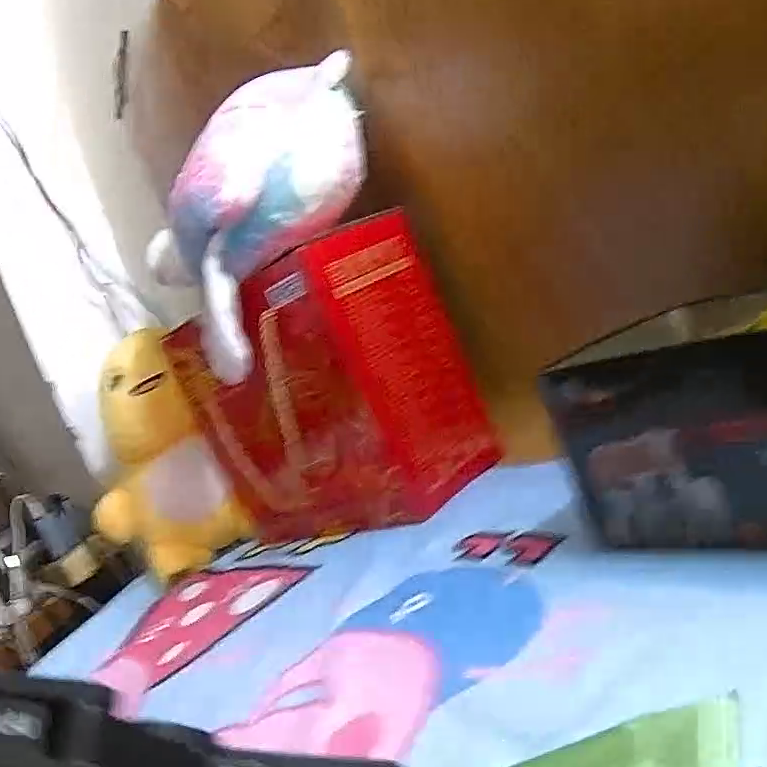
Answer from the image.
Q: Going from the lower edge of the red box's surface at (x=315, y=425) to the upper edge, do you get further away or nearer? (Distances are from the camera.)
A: nearer
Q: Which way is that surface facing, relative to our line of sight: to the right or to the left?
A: left
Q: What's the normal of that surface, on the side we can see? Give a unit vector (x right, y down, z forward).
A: x=-0.60, y=0.38, z=-0.70
